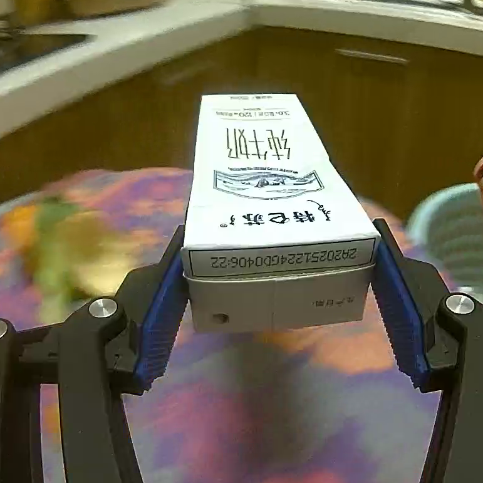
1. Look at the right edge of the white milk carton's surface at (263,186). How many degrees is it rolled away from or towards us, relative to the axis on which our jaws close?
2 degrees away from us
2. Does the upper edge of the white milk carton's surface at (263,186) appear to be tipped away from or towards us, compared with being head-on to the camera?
away from us
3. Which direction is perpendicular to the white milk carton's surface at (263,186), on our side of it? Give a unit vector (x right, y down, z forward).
(-0.02, -0.74, -0.68)
